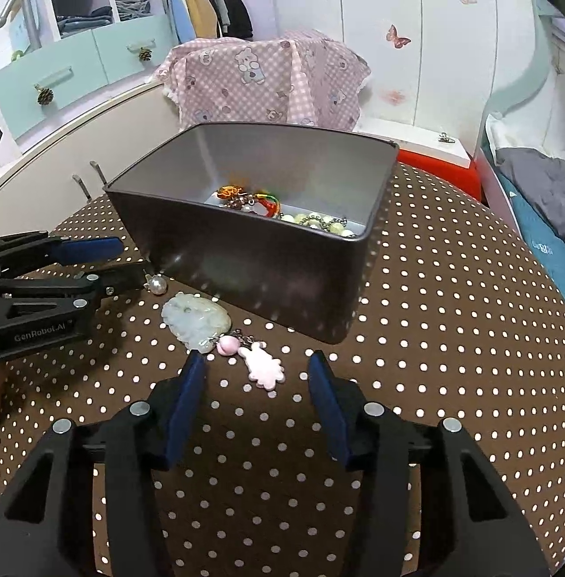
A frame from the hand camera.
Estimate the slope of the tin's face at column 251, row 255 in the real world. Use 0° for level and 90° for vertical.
89 degrees

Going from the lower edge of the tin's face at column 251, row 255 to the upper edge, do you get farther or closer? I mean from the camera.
Closer

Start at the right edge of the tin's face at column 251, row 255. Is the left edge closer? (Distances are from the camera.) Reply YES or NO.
NO

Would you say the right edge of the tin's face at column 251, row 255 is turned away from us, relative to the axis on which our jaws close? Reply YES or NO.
NO

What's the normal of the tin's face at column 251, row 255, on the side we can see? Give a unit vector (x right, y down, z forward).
[-0.45, 0.72, -0.54]

